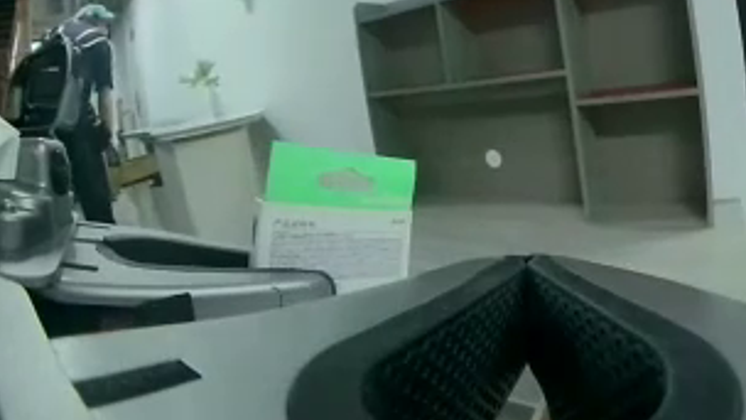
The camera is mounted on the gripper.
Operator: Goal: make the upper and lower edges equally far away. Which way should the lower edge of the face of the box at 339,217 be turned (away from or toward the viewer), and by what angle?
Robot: Turn it toward the viewer by 9 degrees
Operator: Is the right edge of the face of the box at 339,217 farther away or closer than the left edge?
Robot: Farther away
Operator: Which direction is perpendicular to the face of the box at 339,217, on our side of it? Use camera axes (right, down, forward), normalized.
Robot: [0.37, 0.12, -0.92]
